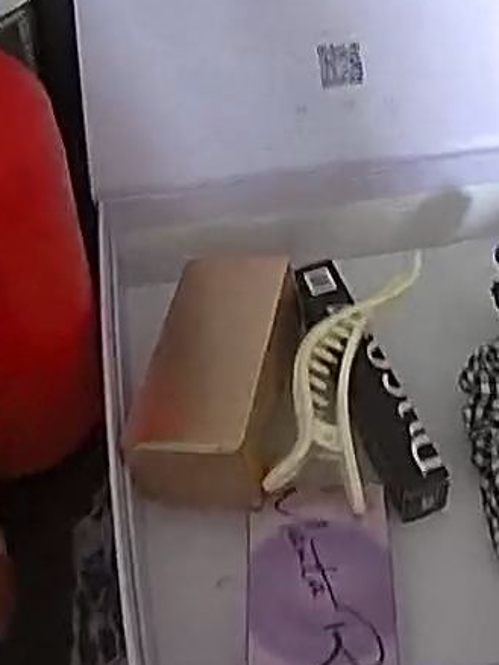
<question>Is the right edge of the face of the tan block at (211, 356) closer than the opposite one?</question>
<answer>yes</answer>
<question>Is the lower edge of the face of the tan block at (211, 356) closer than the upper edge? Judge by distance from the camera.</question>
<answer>yes</answer>
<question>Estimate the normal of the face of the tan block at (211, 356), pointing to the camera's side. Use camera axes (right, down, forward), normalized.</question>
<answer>[-0.15, -0.71, -0.69]</answer>
